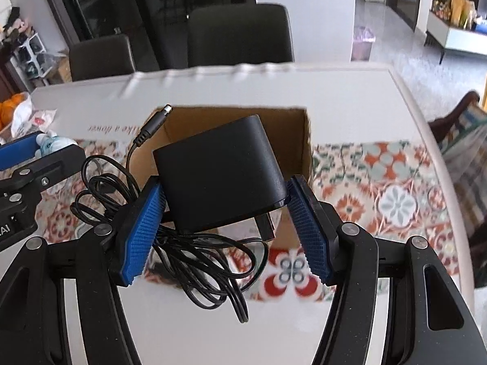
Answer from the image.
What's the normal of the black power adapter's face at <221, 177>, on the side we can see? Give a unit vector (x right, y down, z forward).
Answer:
[-0.02, -0.02, -1.00]
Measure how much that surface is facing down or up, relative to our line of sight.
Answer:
2 deg up
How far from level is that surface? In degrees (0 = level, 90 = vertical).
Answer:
31 deg
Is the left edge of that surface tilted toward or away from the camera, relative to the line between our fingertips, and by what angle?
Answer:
5 deg away from the camera
